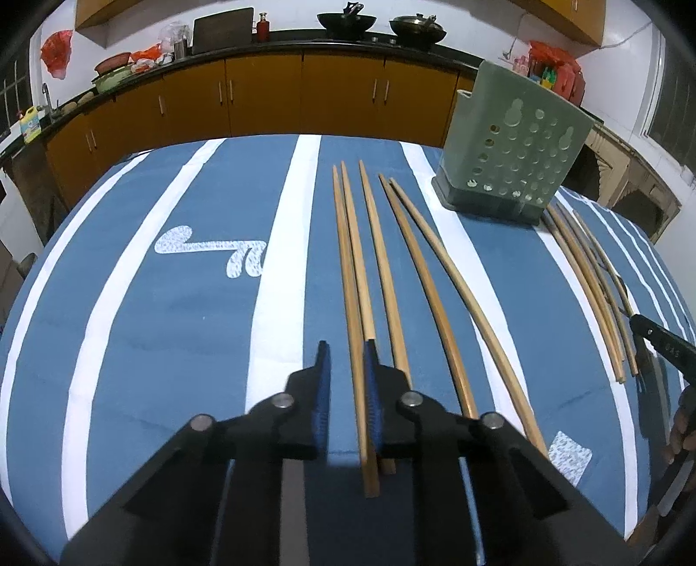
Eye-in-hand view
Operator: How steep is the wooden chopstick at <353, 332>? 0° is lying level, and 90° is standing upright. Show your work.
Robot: Ends: upper <336, 165>; lower <370, 497>
Axis, lower to upper (right, down, forward): [-0.08, -0.78, 0.62]
Up: [0.09, -0.62, -0.78]
Result: 0°.
